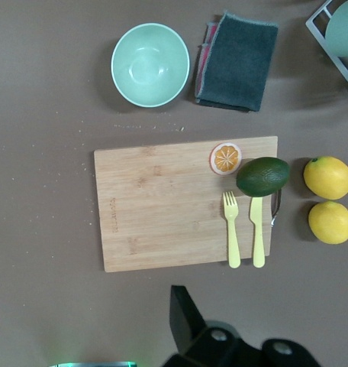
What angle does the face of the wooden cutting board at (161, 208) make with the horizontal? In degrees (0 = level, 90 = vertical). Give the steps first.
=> Normal (right, down, forward): [0.27, 0.24, -0.93]
Up: [0.26, 0.25, -0.93]
Result: 1 degree
